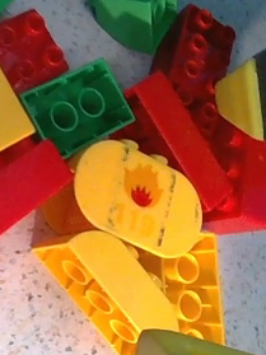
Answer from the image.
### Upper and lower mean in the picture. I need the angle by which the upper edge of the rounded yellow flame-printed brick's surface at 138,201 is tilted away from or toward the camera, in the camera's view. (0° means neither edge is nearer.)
11 degrees away.

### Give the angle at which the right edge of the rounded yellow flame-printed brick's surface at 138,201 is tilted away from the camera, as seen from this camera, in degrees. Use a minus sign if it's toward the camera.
37

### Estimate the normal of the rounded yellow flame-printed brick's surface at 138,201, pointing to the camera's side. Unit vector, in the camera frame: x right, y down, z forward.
[0.59, -0.19, -0.78]

